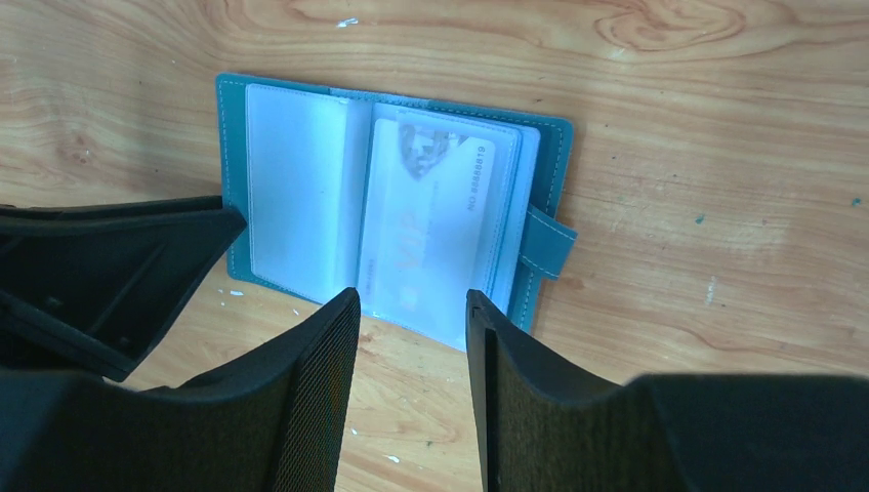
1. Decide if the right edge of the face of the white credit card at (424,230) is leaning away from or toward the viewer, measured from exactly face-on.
toward
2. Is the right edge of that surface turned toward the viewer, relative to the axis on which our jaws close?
yes
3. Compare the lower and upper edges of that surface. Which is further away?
lower
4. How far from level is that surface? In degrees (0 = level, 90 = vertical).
5 degrees
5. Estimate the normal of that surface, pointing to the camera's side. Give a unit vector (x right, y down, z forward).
(-0.38, 0.27, -0.88)
